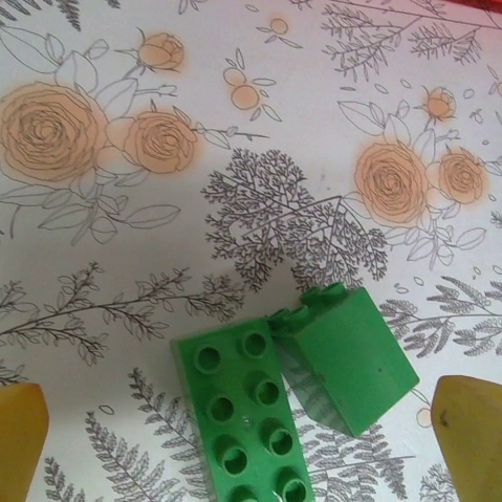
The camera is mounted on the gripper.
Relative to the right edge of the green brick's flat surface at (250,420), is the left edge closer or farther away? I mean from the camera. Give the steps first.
Normal (right, down, forward): x=0.31, y=-0.15, z=-0.94
Result: closer
